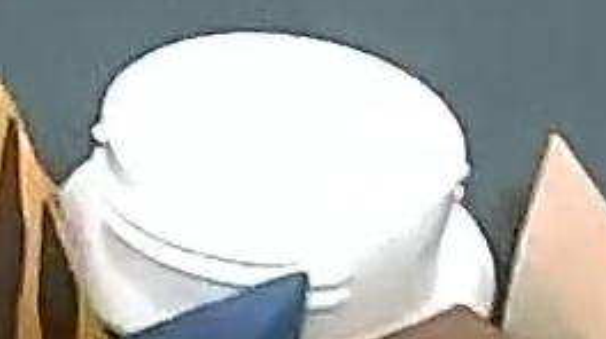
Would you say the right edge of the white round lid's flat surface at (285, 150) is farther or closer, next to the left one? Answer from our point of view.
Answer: Farther.
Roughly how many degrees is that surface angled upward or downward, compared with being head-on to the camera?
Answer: 54 degrees upward.
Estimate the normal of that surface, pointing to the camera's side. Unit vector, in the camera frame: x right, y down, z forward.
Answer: (0.13, -0.80, -0.59)
